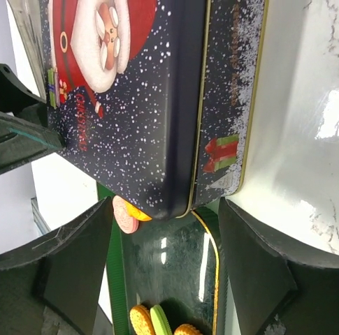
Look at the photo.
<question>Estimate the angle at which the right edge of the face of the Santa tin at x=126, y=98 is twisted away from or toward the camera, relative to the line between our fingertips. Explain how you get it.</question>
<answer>Normal (right, down, forward): [-0.75, 0.21, -0.63]
Line between the fingertips: [1.00, -0.01, 0.01]
Result: toward by 49°</answer>
